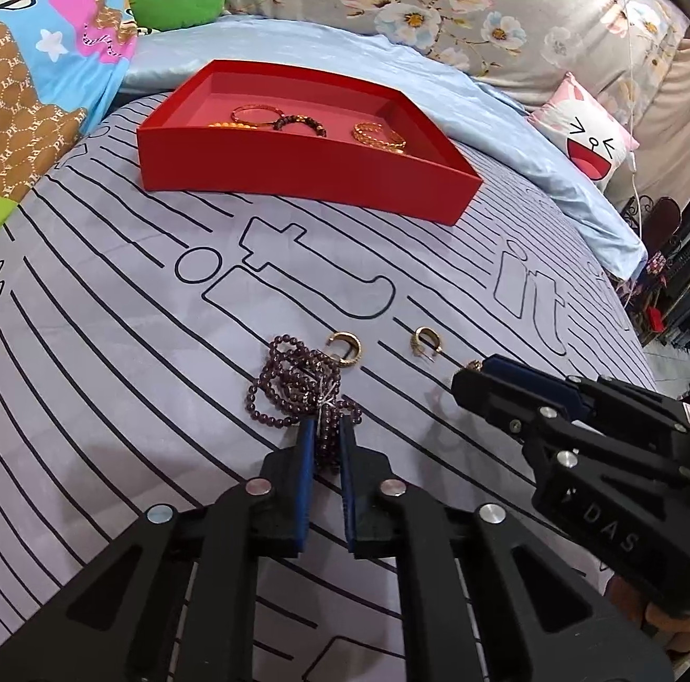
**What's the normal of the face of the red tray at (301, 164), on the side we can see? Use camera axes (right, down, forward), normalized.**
(0.11, 0.88, -0.46)

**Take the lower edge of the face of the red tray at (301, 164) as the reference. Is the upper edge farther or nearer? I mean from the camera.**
nearer

